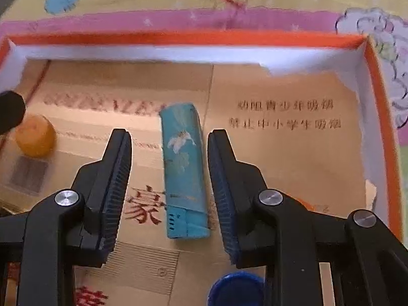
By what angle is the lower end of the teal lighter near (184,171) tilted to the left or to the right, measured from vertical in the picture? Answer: To the right by 5°.
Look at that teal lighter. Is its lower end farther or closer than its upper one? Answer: Closer.
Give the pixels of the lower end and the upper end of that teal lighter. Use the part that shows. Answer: (190,238) and (178,103)
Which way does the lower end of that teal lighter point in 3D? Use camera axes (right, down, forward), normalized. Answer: [0.12, 0.91, -0.39]
